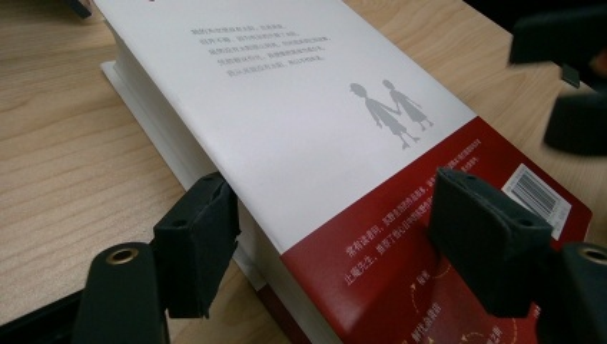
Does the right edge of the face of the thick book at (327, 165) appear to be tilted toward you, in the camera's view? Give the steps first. Normal (right, down, forward): [0.30, -0.56, -0.77]
Result: no
